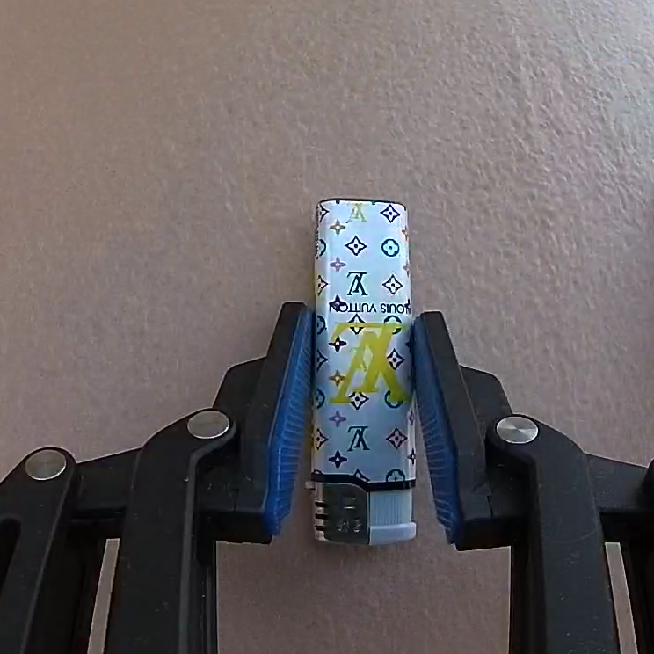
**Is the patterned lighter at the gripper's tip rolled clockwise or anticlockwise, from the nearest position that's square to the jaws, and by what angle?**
0°.

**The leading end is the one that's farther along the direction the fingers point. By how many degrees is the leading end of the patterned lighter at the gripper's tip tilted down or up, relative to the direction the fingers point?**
50° up.

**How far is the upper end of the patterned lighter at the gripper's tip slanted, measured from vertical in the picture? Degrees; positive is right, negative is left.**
0

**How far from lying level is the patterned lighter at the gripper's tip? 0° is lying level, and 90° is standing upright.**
2°.

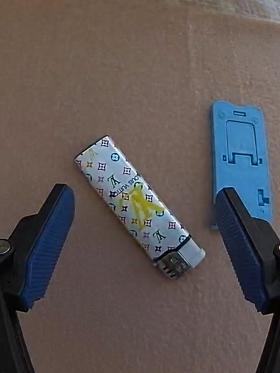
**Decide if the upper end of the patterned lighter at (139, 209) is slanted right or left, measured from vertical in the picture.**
Left.

